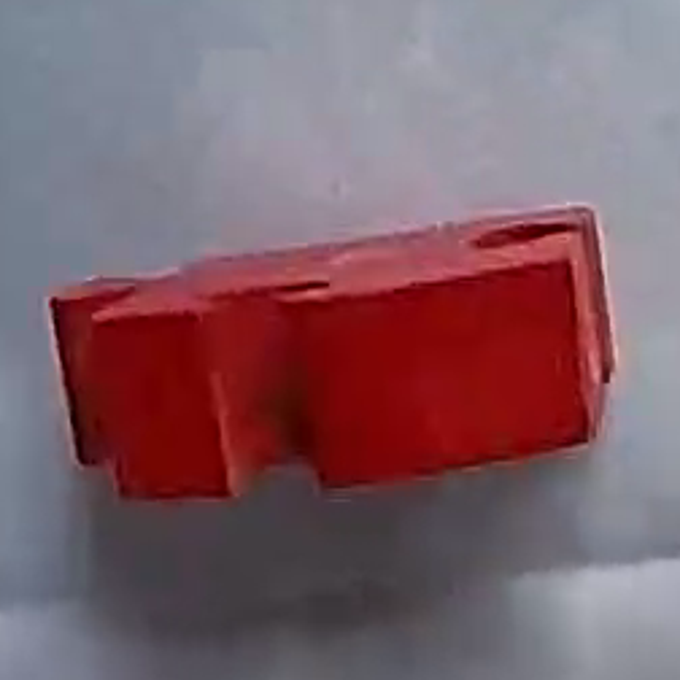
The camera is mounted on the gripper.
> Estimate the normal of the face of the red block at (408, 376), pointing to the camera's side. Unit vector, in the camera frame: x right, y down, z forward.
x=0.12, y=0.34, z=-0.93
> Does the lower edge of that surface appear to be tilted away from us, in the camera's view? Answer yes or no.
Yes.
